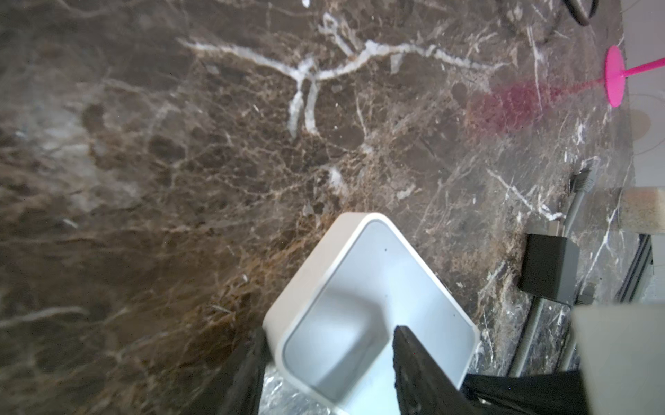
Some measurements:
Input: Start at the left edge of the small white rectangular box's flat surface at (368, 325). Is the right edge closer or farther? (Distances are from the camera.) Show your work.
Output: Normal (right, down, forward): [0.44, 0.04, -0.90]
Result: farther
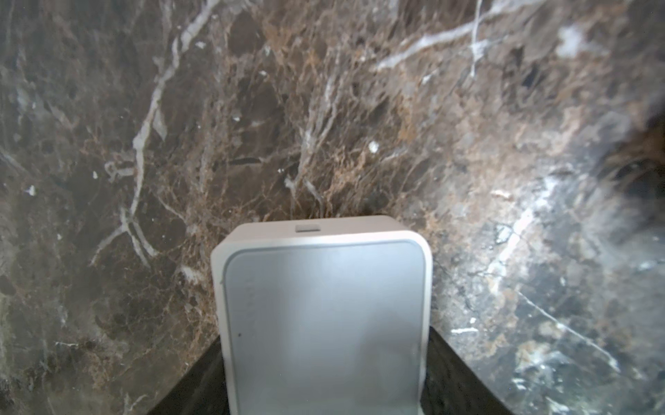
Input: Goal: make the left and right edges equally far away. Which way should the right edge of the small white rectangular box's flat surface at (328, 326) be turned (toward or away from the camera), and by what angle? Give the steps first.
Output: Normal (right, down, forward): [0.08, 0.18, -0.98]
Result: turn it toward the camera by 4 degrees
